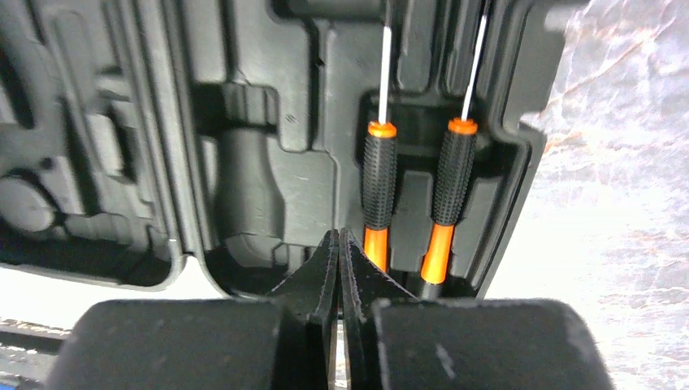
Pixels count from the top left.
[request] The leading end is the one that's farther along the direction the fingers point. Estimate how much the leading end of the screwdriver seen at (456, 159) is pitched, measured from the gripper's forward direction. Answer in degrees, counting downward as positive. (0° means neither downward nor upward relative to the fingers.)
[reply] -65
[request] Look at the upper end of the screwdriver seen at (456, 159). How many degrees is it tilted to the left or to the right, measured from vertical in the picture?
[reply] 11 deg to the right
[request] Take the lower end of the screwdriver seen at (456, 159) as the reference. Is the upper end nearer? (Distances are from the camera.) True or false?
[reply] True
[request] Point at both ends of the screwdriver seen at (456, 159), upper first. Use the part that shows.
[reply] (487, 0) and (428, 300)
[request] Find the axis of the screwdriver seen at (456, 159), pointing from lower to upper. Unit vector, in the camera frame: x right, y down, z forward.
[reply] [0.05, -0.90, -0.43]
